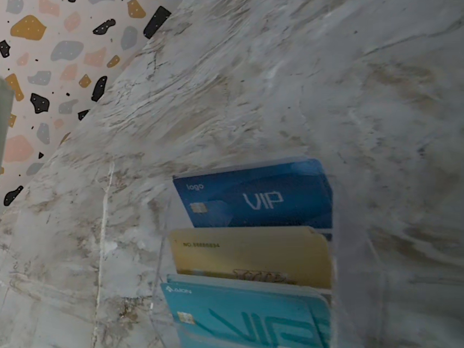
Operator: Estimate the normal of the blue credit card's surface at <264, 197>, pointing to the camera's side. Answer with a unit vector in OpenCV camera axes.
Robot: (-0.33, 0.49, -0.81)
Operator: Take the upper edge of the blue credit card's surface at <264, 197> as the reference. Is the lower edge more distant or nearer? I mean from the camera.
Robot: more distant
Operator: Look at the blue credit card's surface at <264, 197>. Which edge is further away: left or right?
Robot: left
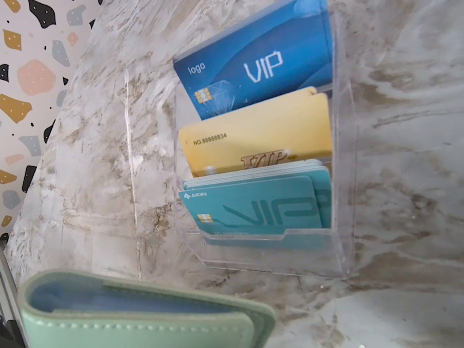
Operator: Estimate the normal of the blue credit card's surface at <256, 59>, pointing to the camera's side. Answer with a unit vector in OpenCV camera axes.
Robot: (-0.26, 0.71, -0.66)
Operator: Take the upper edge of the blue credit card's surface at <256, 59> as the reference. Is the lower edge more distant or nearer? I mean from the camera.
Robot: more distant
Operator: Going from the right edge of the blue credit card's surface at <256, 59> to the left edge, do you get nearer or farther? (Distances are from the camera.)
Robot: farther
